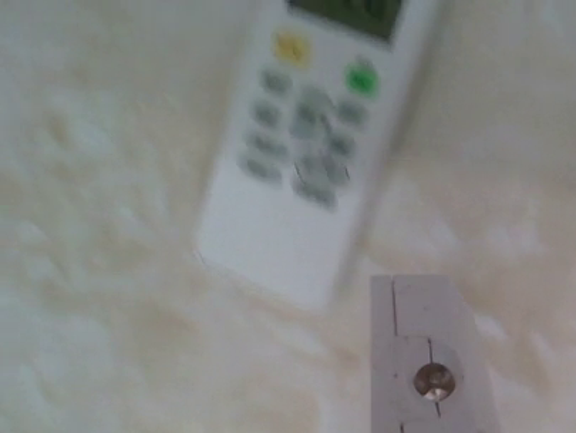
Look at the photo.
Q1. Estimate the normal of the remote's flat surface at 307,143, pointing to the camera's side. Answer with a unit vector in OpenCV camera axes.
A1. [-0.45, -0.02, -0.89]

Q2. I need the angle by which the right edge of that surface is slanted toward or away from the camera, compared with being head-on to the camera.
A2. 25 deg toward the camera.

